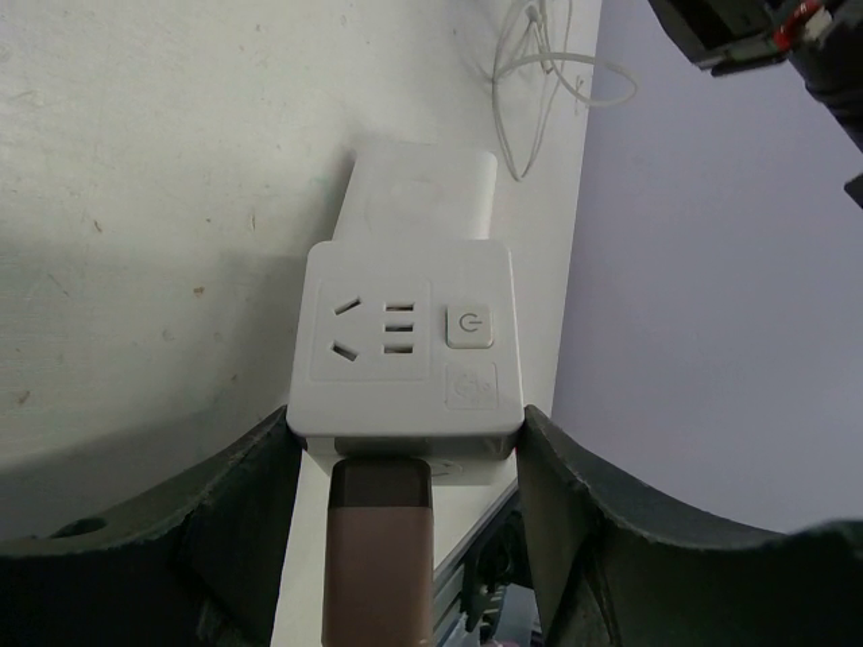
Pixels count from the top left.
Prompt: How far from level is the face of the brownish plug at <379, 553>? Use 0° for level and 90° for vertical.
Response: 72 degrees

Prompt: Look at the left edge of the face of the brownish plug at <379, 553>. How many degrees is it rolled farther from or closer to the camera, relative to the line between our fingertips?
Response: closer to the camera by 1 degree

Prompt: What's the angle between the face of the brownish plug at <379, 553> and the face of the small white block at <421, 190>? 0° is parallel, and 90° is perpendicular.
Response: 5 degrees

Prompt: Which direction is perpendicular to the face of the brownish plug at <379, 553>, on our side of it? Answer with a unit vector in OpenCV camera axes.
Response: x=0.02, y=-0.47, z=-0.88

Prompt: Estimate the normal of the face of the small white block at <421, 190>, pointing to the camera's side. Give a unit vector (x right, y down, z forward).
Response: x=-0.05, y=-0.53, z=-0.85

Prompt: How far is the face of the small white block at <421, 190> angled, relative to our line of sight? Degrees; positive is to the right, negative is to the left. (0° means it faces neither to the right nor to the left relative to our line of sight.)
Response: -5

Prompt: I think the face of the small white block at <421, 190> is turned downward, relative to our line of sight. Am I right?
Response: nope

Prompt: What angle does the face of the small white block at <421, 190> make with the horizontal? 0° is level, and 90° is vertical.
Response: 77 degrees

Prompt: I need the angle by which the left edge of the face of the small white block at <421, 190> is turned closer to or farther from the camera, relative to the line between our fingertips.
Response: farther from the camera by 3 degrees

